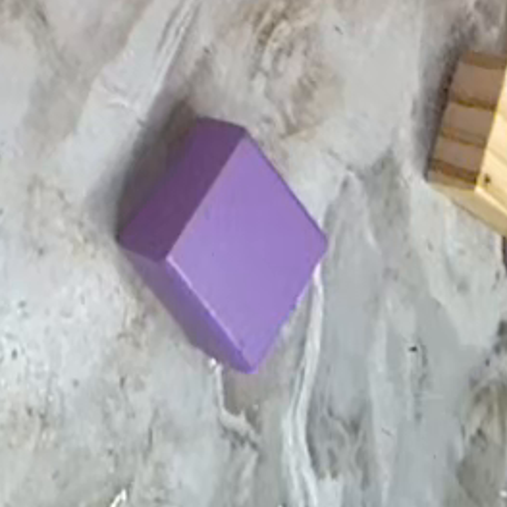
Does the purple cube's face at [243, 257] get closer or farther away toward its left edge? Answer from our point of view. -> closer
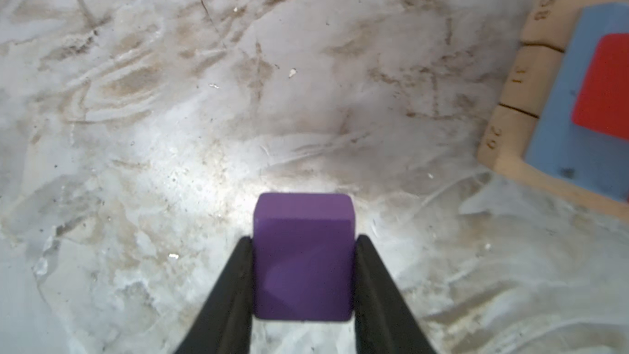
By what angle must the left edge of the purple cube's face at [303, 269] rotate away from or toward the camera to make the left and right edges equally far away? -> turn it toward the camera by 3 degrees
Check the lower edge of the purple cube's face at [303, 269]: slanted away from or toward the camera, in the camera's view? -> away
